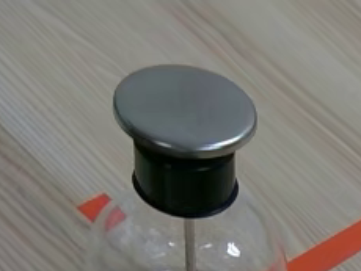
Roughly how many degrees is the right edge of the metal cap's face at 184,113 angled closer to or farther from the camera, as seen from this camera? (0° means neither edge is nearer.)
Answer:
closer by 1 degree
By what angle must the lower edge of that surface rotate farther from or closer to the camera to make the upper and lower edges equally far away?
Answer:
turn it farther from the camera by 51 degrees
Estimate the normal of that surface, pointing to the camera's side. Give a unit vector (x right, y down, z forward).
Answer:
x=-0.02, y=-0.76, z=-0.65
